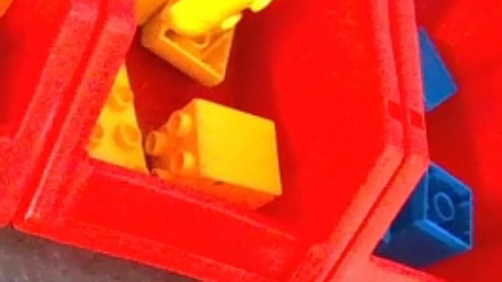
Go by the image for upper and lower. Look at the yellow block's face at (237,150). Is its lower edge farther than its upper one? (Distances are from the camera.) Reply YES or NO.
NO

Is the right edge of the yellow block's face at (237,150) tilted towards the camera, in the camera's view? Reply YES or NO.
NO

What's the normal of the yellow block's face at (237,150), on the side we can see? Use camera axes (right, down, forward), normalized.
x=0.62, y=-0.42, z=-0.66

